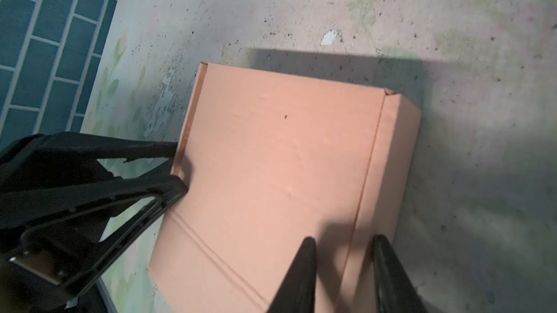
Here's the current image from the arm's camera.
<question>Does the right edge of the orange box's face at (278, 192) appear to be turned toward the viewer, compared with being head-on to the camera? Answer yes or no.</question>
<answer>yes</answer>
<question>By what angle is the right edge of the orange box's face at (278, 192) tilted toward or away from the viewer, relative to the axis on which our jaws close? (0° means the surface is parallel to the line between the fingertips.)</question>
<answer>33 deg toward</answer>
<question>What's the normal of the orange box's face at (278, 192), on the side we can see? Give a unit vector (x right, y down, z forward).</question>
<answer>(-0.73, -0.06, -0.68)</answer>
